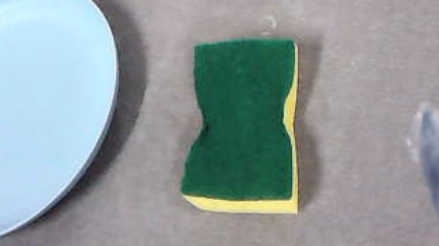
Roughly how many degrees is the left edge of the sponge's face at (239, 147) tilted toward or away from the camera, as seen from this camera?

16° away from the camera

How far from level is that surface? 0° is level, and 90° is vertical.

2°

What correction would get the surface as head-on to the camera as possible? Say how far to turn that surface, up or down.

Turn it 18° down

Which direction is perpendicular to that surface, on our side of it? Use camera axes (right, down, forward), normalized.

x=-0.28, y=-0.33, z=-0.90

